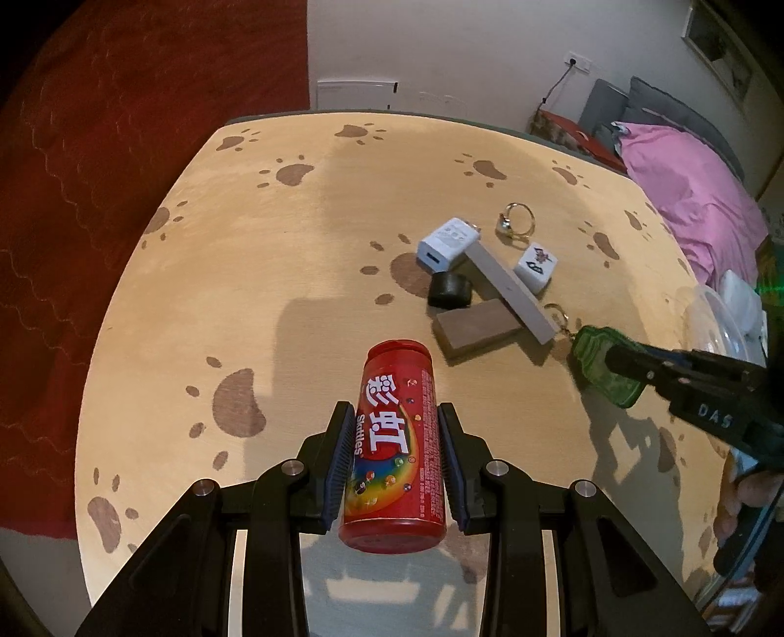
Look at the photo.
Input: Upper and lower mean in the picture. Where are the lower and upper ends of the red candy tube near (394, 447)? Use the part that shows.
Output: (391, 554) and (397, 339)
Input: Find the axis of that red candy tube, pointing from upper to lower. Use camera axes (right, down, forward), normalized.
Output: [-0.03, 0.60, -0.80]
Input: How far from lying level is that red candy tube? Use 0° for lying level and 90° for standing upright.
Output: 24°
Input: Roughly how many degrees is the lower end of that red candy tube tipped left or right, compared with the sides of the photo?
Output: 2° left
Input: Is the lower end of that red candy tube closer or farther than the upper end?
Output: Closer
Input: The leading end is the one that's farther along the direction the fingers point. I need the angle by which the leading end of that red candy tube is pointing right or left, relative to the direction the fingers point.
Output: 2° right
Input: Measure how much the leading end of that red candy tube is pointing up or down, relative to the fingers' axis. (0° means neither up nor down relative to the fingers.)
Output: 24° up
